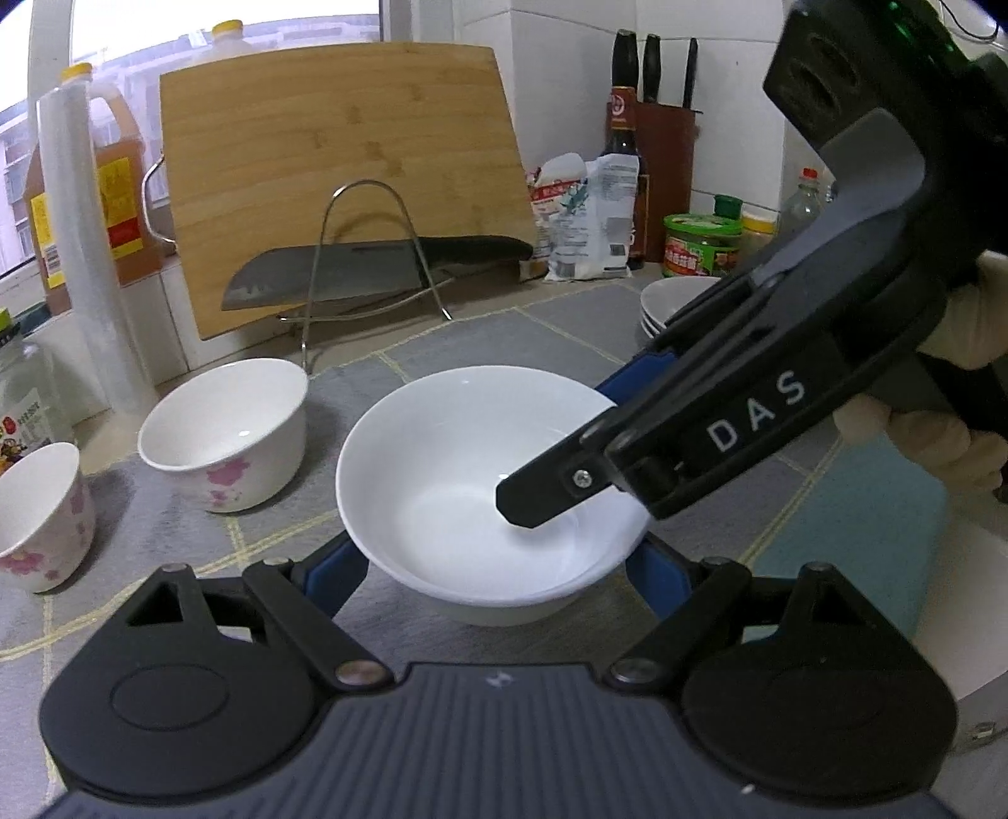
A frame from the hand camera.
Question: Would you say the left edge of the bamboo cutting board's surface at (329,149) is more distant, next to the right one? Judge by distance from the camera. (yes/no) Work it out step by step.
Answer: Normal (right, down, forward): (0.57, 0.13, -0.81)
Result: No.

